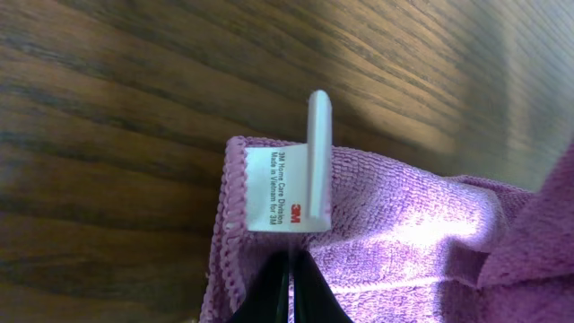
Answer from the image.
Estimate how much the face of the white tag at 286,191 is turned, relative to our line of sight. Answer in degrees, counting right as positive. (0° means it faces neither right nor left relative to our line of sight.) 4
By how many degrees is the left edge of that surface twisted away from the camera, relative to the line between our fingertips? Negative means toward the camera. -4
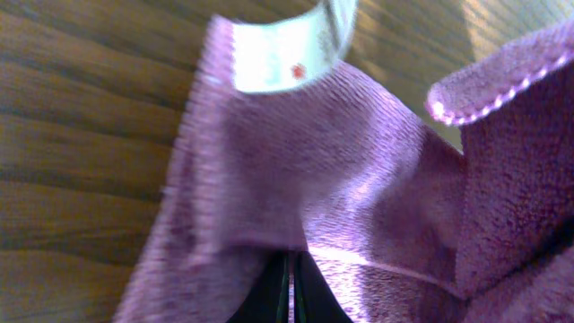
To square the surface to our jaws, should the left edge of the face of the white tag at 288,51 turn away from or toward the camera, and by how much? Turn it away from the camera by 28 degrees.
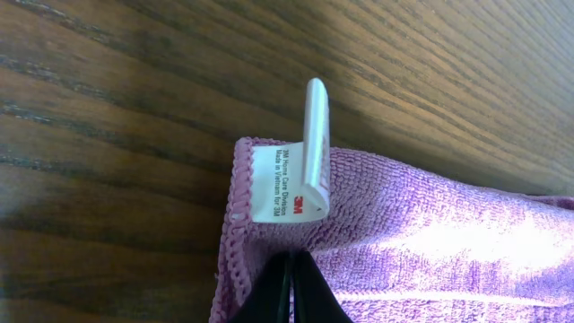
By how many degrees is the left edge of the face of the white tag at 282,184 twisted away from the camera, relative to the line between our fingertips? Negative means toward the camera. -2
